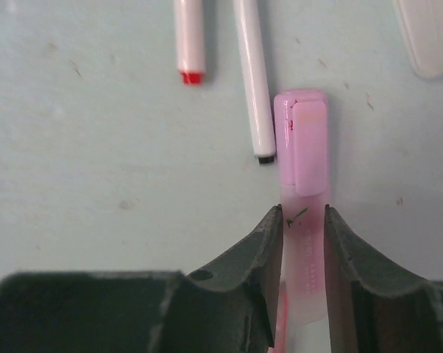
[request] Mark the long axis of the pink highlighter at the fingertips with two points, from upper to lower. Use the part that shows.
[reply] (x=301, y=89) and (x=305, y=323)
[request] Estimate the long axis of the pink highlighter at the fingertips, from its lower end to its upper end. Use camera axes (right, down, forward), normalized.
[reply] x=-0.09, y=-0.95, z=-0.30
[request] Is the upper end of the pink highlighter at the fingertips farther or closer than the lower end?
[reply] closer
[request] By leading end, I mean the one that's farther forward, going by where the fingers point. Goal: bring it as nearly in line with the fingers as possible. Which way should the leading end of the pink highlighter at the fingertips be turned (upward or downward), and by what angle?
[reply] turn it downward by 57°
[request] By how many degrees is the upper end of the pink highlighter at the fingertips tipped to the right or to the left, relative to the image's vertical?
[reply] to the left by 1°
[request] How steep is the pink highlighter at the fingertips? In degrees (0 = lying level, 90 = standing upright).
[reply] 0°
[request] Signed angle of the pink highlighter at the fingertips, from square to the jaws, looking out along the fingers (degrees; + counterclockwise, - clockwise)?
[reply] 1
